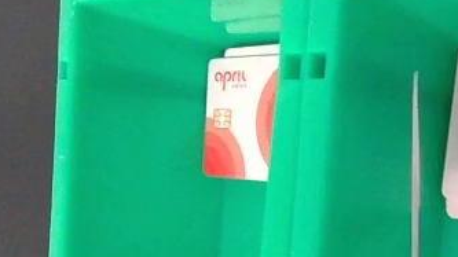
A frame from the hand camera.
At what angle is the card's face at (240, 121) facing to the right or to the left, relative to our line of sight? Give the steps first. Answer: Normal (right, down, forward): x=-0.71, y=-0.07, z=-0.70
Result: 44 degrees left
